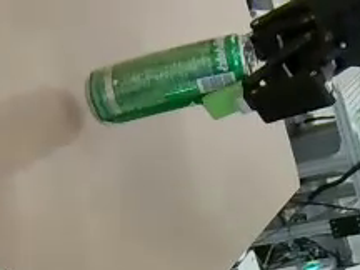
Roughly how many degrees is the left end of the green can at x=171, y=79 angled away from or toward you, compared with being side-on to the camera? away from me by 17 degrees
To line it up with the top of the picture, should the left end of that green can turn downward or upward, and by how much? turn it upward by 18 degrees
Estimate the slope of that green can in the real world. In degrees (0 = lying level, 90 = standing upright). 83 degrees
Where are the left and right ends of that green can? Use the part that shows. x=90, y=108 and x=253, y=54
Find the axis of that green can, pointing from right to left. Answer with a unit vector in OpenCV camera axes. [-0.91, 0.28, 0.31]
